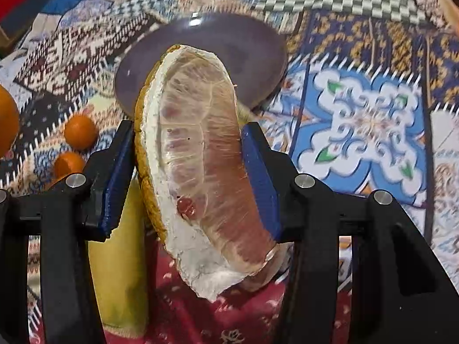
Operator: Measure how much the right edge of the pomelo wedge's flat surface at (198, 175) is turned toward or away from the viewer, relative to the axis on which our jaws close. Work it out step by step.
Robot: Normal (right, down, forward): (0.63, -0.20, -0.75)
Line between the fingertips: (0.99, -0.03, 0.15)
Result: 31° away from the viewer
